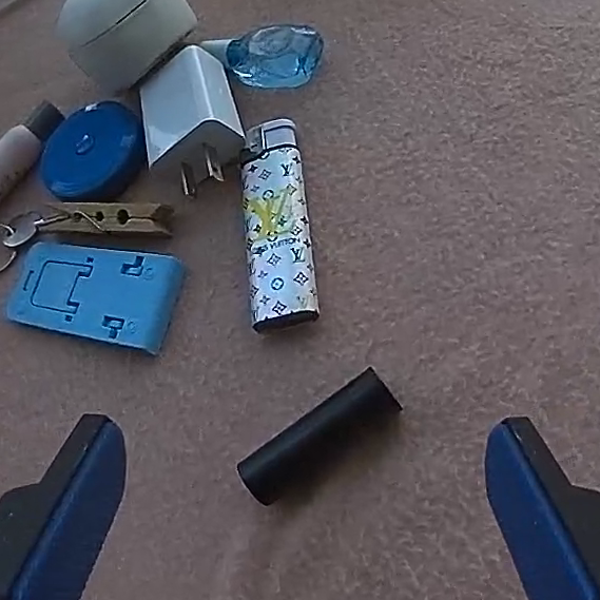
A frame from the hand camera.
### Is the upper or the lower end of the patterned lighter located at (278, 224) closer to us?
Lower.

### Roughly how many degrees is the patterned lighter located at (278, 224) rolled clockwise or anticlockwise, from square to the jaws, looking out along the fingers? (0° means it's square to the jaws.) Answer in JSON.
{"direction": "anticlockwise", "degrees": 8}

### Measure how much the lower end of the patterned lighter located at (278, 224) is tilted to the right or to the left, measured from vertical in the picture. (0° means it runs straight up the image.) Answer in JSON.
{"direction": "right", "degrees": 6}

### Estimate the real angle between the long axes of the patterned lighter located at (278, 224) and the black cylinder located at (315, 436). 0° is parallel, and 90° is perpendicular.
60 degrees.

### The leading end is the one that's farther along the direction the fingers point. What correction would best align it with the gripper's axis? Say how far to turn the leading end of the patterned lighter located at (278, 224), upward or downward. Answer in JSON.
{"turn": "down", "degrees": 47}

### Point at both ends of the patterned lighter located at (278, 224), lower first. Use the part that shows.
(288, 328) and (268, 120)

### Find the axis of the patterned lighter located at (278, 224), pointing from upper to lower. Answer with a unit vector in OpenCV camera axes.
x=0.10, y=0.91, z=-0.41

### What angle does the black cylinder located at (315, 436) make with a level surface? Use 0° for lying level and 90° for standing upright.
1 degree.

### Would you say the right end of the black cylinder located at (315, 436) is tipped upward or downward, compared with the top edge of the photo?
Up.

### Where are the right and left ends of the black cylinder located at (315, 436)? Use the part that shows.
(383, 381) and (246, 489)

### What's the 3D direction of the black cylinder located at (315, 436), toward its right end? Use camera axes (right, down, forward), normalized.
x=0.78, y=-0.63, z=0.00

